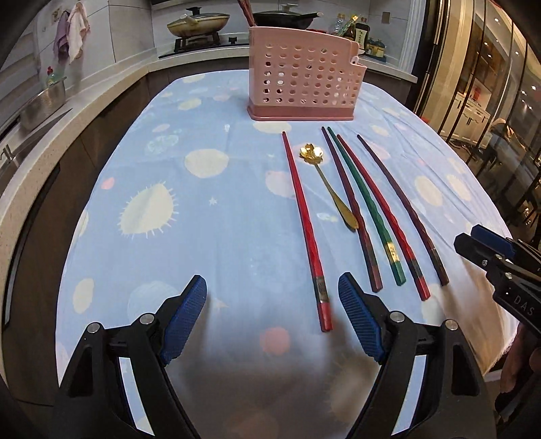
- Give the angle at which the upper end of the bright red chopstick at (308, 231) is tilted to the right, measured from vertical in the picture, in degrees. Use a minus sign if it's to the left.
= -13
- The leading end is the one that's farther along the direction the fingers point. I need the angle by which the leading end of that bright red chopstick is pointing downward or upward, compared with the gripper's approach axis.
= 38° up.
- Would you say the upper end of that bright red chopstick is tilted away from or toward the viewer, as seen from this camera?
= Away.
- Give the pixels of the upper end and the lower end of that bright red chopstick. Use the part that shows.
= (283, 131) and (327, 331)
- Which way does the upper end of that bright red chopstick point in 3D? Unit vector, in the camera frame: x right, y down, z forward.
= [-0.09, -0.80, 0.60]
